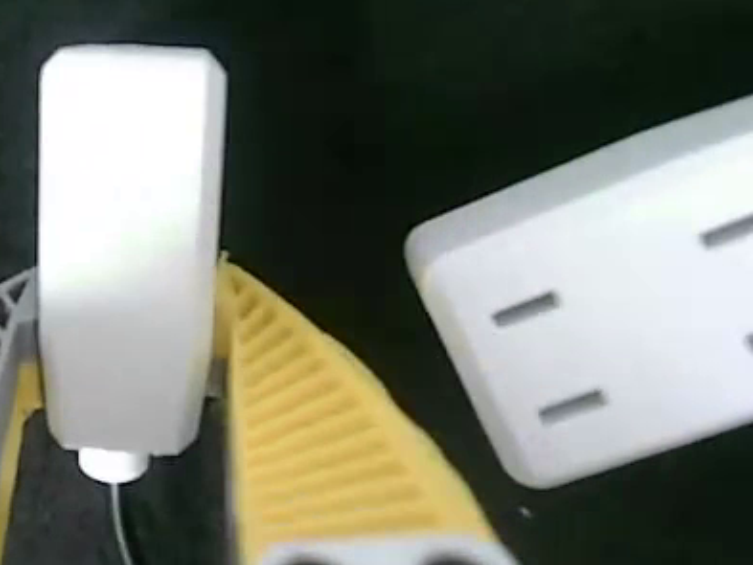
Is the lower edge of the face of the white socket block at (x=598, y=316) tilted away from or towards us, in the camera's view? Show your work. Normal (right, down, forward): (-0.03, 0.23, -0.97)
Result: away
